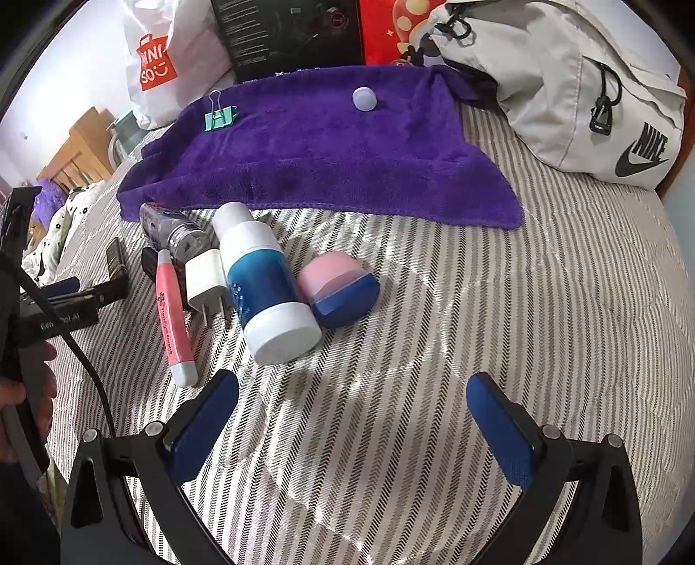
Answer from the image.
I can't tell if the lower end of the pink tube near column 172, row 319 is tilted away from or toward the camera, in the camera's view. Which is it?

Toward the camera

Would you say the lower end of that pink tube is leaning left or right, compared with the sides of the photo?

Right

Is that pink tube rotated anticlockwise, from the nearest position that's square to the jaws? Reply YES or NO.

YES

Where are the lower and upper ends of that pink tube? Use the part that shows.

column 187, row 387 and column 164, row 249

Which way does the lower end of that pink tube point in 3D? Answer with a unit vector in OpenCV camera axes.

x=0.32, y=0.92, z=-0.24

